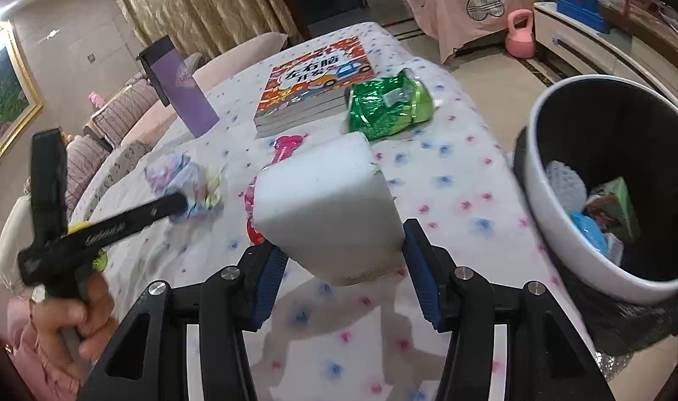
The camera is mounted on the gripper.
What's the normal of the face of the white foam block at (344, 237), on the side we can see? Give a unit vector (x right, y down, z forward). x=0.15, y=0.76, z=-0.64
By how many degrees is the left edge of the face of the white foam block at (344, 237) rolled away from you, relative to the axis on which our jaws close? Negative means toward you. -10
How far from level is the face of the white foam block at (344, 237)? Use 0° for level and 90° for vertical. 88 degrees
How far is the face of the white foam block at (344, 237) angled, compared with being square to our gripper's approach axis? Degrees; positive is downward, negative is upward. 25
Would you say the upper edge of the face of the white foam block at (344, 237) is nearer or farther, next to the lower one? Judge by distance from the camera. Nearer
